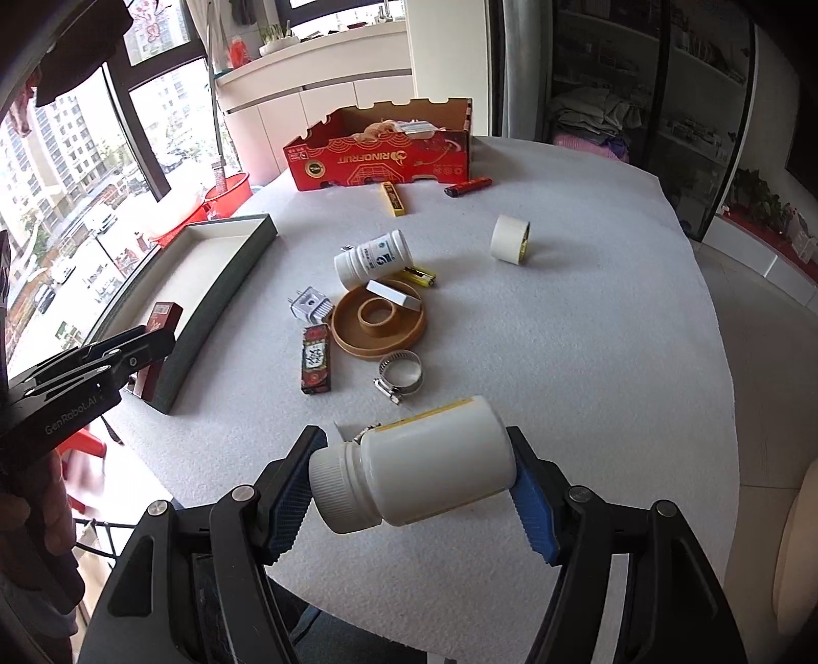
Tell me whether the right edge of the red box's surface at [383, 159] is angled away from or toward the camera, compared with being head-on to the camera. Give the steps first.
Normal (right, down, forward): x=-0.17, y=0.82, z=-0.55
Result: Toward.

